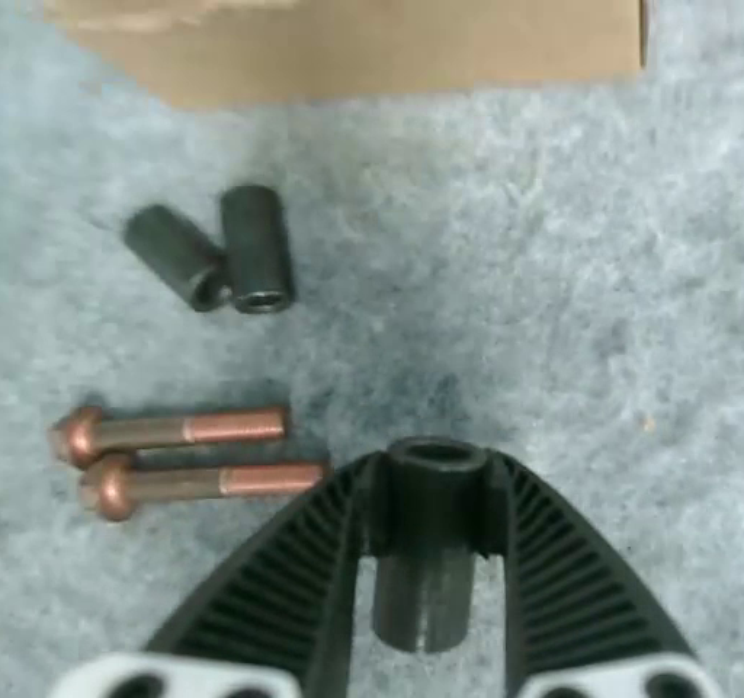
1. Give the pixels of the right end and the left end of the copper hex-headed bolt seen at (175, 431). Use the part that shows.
(286, 423) and (50, 440)
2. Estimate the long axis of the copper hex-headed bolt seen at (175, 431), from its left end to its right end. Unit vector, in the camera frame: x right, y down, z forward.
[0.94, -0.09, -0.34]
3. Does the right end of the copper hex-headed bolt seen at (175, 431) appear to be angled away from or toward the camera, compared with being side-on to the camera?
Toward the camera
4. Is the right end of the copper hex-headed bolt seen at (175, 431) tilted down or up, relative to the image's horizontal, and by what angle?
4 degrees up
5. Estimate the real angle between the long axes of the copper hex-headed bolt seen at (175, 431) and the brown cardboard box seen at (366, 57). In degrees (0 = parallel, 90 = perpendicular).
9 degrees
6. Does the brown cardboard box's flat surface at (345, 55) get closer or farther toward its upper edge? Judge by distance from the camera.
Closer
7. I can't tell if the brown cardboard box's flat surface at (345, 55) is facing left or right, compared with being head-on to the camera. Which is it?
Left
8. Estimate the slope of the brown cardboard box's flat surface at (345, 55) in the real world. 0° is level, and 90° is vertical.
88 degrees
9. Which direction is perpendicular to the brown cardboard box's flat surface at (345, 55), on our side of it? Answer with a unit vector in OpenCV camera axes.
[-0.08, 0.99, -0.08]
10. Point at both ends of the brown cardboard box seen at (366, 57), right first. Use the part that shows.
(643, 53) and (60, 62)
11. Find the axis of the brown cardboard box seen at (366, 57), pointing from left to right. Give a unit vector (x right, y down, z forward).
[0.95, 0.06, -0.29]
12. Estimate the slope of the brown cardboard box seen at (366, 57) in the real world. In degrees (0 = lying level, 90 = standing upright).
8 degrees
